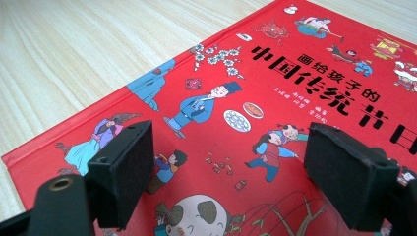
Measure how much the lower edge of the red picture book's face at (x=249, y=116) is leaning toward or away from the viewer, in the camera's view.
toward by 36 deg

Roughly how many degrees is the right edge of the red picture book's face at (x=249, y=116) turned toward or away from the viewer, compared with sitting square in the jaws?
0 deg

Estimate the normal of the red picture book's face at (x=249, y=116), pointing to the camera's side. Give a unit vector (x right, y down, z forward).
x=0.00, y=-0.57, z=-0.82

